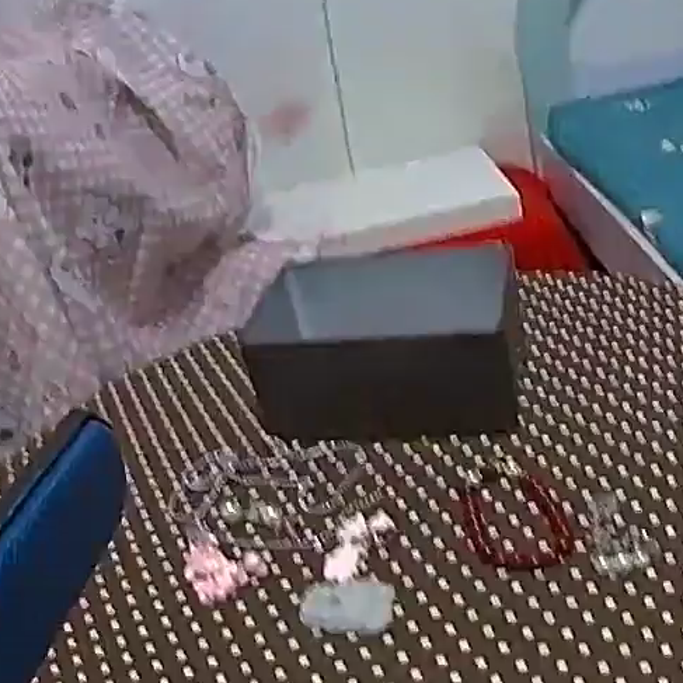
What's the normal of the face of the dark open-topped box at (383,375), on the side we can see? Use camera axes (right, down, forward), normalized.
x=-0.22, y=0.54, z=-0.81
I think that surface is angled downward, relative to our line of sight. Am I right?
yes
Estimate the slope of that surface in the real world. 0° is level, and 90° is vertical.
90°
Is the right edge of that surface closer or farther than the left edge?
closer
